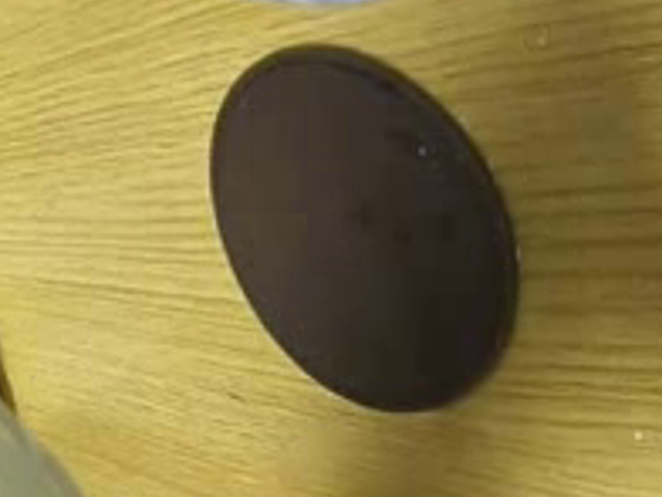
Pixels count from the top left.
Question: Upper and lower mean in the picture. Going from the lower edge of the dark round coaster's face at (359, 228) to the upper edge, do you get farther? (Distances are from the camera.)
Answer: No

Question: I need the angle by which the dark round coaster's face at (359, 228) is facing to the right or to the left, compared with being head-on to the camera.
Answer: 43 deg left

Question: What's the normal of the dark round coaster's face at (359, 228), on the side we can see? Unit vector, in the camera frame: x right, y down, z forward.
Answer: [-0.66, 0.32, -0.67]

